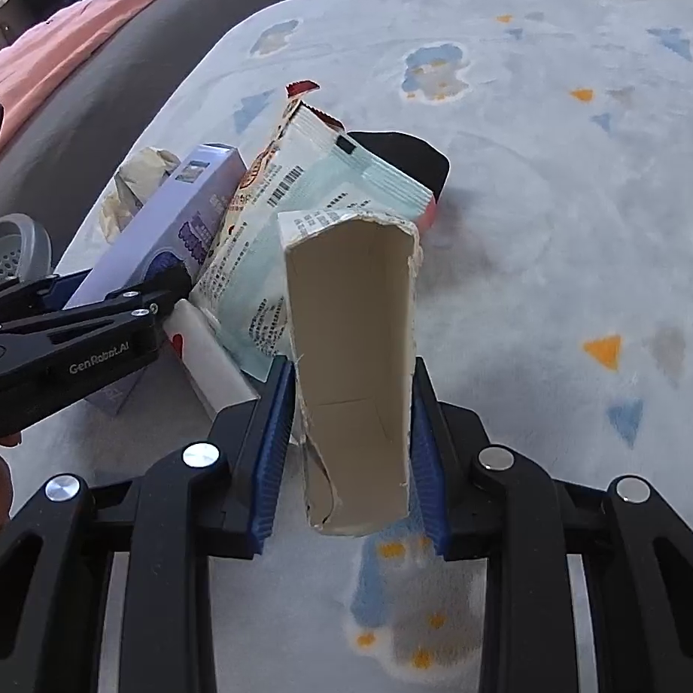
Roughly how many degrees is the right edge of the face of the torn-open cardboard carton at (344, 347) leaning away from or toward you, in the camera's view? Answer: 10° away
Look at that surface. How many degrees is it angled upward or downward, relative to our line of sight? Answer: 26° down
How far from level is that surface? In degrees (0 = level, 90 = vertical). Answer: 60°
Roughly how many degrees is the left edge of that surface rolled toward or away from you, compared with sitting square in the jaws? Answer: 9° toward
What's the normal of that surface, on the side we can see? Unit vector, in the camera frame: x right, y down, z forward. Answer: x=0.16, y=0.44, z=-0.88
